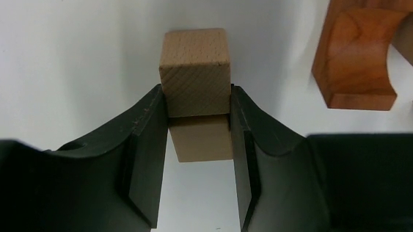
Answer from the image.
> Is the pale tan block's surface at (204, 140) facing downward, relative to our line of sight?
yep
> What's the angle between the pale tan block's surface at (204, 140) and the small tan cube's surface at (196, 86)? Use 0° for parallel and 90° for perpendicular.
1°
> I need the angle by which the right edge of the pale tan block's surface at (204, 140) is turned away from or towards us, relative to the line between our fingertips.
0°
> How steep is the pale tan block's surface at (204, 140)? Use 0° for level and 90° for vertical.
2°
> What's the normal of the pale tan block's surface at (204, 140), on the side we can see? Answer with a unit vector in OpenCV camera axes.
[0.00, 0.70, -0.72]
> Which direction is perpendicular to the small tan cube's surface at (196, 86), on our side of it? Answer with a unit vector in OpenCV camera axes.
[-0.01, 0.71, -0.70]
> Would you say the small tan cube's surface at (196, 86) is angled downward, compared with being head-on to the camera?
yep
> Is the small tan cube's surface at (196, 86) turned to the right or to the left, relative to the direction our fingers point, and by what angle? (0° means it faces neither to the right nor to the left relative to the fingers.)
0°
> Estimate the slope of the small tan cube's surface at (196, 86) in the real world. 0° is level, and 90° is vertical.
1°
